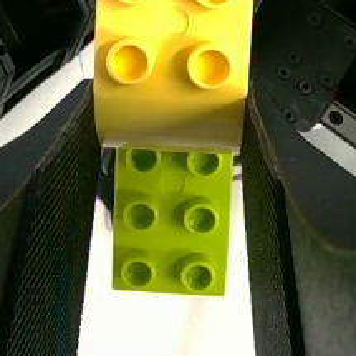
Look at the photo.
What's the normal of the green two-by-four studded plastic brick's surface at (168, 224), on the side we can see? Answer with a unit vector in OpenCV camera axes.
x=0.00, y=0.35, z=-0.94
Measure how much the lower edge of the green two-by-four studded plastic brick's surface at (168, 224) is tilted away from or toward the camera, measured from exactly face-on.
away from the camera by 24°
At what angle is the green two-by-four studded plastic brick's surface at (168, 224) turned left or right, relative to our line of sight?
left by 1°
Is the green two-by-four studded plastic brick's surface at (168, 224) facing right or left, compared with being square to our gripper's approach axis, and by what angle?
right by 3°
